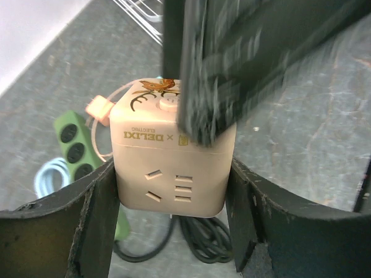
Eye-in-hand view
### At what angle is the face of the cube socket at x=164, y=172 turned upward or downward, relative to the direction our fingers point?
upward by 23 degrees

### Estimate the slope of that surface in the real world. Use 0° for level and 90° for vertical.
54 degrees

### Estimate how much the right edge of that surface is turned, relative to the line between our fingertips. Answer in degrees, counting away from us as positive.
-8

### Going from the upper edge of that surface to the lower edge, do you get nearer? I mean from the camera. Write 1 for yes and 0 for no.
0

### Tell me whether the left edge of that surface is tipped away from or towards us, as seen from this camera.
away from us

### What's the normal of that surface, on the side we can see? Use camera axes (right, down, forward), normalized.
[-0.11, 0.48, -0.87]

